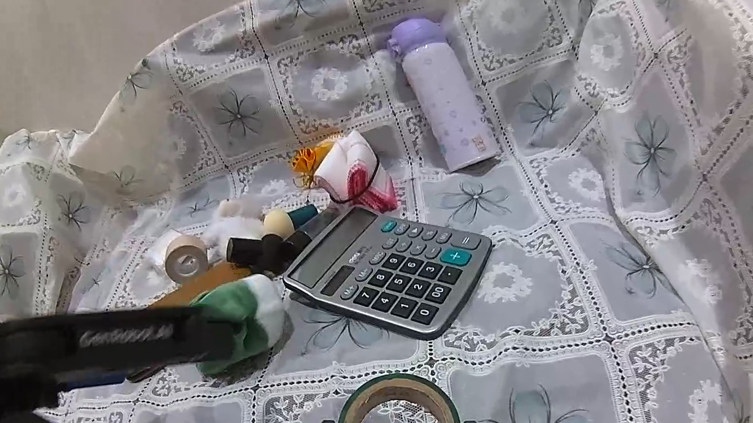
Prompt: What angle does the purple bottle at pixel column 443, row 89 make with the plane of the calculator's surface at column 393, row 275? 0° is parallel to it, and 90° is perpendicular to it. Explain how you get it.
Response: Ends: lower column 476, row 162; upper column 406, row 19
Axis, upper to lower (right, down, forward): x=0.40, y=0.92, z=-0.02
Other normal: x=-0.19, y=-0.82, z=-0.54
Result: 55 deg

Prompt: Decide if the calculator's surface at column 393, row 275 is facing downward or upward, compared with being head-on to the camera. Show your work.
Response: Normal (right, down, forward): x=-0.19, y=-0.82, z=-0.54
Result: Up

